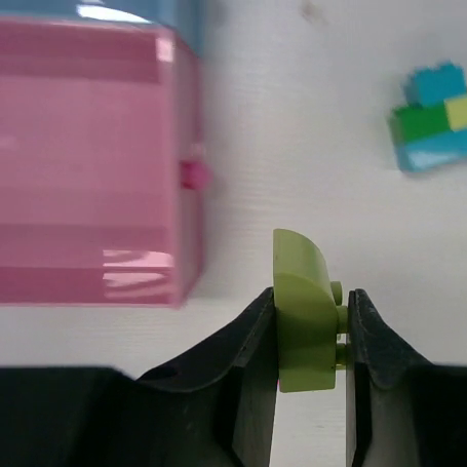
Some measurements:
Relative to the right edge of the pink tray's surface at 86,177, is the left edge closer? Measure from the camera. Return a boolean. False
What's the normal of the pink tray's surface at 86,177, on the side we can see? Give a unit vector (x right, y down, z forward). (-0.12, 0.18, -0.98)
